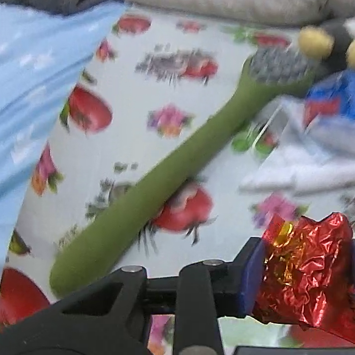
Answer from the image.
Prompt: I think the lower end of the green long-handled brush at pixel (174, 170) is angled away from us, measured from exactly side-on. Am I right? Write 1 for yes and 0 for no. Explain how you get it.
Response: Ends: lower (59, 298); upper (301, 49)
Axis, upper to lower (right, down, forward): [-0.58, 0.60, -0.55]
Result: 0

